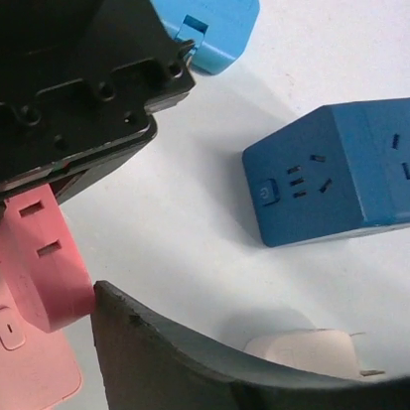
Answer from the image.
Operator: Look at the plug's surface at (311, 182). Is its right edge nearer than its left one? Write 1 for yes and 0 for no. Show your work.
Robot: Normal (right, down, forward): [-0.80, 0.08, -0.60]
Result: 1
